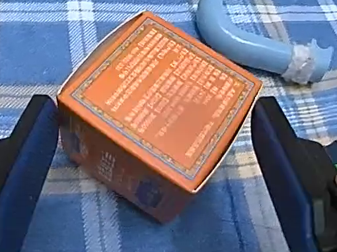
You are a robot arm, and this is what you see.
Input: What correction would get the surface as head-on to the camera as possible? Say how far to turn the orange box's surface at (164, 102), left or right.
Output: turn it 12 degrees left
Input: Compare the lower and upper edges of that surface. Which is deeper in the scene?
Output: the upper edge
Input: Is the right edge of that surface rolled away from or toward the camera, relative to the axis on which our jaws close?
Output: away from the camera
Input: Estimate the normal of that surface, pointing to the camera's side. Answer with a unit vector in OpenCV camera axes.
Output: [0.20, -0.37, -0.91]
